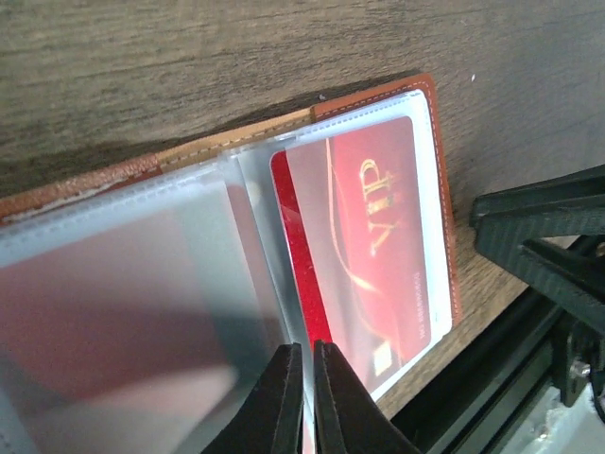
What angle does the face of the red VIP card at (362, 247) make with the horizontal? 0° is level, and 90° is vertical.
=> 2°
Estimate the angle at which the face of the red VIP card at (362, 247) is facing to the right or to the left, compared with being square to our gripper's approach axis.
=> Right by 38°
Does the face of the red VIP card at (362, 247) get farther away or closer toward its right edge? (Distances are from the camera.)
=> Farther away
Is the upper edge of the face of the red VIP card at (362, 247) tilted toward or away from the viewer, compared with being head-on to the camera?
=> Toward
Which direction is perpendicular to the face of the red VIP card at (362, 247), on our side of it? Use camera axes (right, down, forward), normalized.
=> [0.60, 0.15, -0.79]
